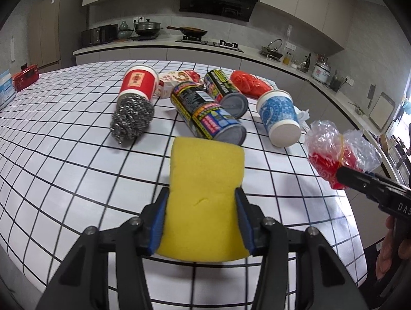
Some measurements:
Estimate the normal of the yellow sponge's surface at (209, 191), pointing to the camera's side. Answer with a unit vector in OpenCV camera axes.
x=0.18, y=-0.55, z=-0.82
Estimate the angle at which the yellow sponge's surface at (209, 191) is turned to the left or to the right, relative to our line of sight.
Right by 12 degrees.
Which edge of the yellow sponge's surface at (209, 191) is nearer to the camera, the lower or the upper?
Lower.
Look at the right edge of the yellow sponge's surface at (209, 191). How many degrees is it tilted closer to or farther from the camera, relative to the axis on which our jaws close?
Farther by 8 degrees.
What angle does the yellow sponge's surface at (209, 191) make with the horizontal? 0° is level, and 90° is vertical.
10 degrees.
